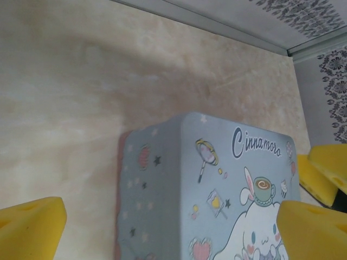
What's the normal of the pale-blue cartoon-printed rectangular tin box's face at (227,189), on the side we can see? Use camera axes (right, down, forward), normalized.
[0.66, -0.14, -0.74]
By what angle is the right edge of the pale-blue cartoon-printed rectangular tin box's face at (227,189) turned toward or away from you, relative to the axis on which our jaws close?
40° away from me
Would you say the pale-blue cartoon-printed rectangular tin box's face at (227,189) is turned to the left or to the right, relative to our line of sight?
to the right
